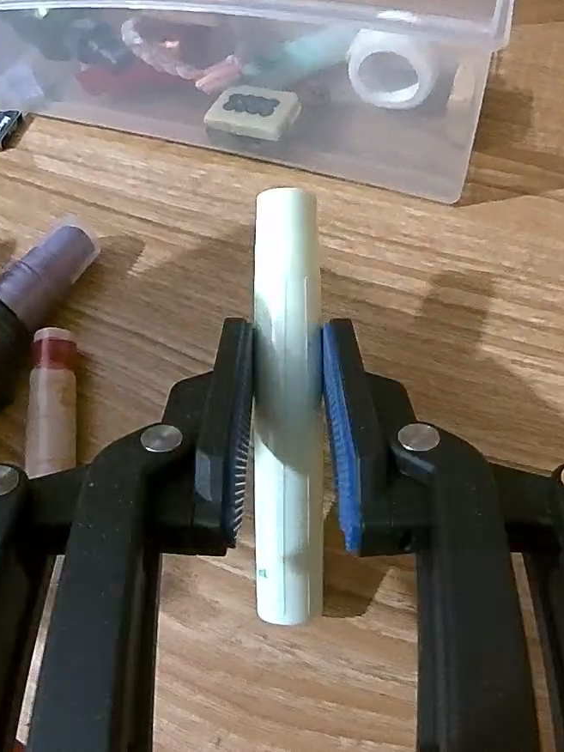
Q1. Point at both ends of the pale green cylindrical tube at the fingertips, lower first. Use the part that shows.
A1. (285,626) and (290,188)

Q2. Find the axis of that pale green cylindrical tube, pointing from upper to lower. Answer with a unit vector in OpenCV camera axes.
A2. [-0.01, 1.00, -0.05]

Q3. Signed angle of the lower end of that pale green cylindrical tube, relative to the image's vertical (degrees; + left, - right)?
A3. 1

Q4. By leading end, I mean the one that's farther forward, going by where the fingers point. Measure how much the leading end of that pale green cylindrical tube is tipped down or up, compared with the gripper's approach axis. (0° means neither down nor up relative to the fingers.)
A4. Up by 54 deg

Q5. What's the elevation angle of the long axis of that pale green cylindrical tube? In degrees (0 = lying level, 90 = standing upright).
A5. 22 deg

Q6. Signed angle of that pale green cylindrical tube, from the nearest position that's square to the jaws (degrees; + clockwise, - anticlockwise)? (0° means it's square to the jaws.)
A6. 1

